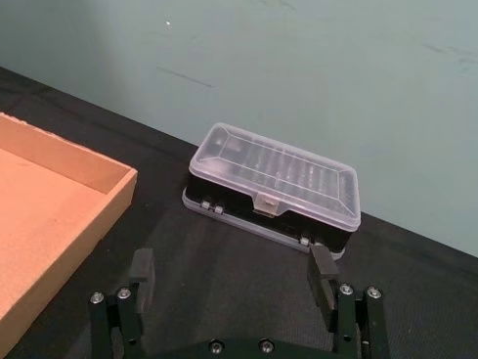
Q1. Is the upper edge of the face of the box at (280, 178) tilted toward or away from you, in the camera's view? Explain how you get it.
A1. Normal (right, down, forward): [0.26, -0.73, -0.63]
Result: away

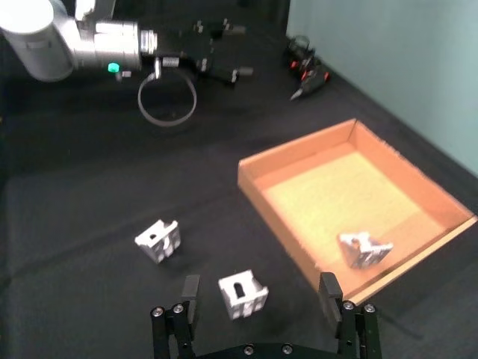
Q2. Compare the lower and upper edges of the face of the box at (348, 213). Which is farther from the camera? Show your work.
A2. Normal (right, down, forward): [0.07, -0.66, -0.75]
Result: upper

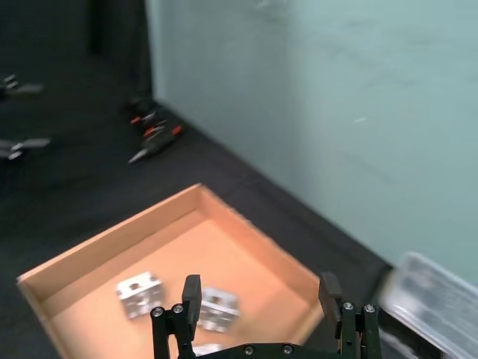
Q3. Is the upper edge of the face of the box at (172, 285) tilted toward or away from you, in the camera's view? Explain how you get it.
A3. Normal (right, down, forward): [0.17, -0.76, -0.63]
Result: away

